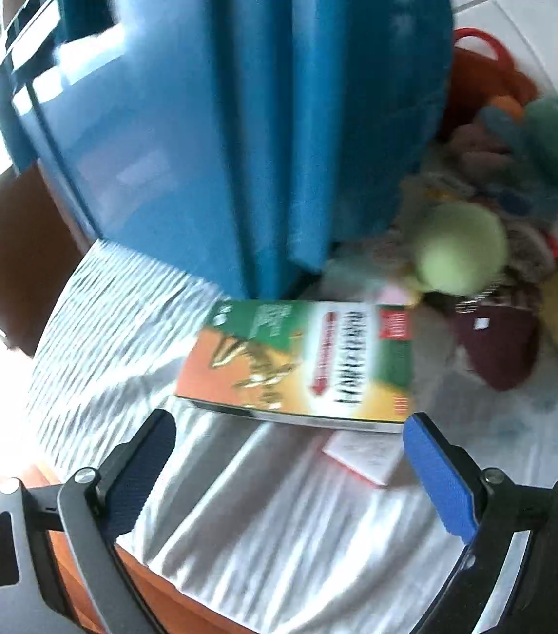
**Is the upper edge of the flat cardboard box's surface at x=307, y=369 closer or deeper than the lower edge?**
Deeper

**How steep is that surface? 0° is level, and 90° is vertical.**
10°

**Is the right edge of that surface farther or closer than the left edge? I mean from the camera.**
Closer

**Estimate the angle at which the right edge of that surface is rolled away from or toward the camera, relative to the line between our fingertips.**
Toward by 11°

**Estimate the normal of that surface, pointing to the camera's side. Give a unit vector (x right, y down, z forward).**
[-0.20, -0.64, -0.75]

